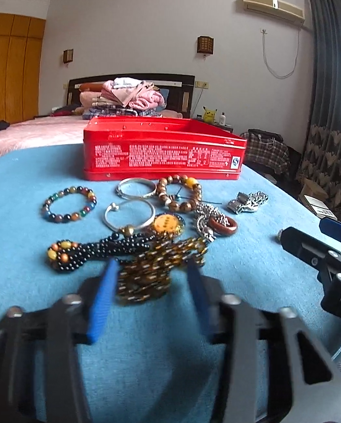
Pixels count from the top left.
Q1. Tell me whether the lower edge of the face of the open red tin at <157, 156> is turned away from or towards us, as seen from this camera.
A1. Away

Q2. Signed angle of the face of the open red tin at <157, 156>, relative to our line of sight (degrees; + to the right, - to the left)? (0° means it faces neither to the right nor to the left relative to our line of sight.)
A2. 14

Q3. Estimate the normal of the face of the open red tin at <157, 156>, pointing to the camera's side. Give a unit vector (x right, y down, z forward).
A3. x=0.29, y=0.50, z=-0.82

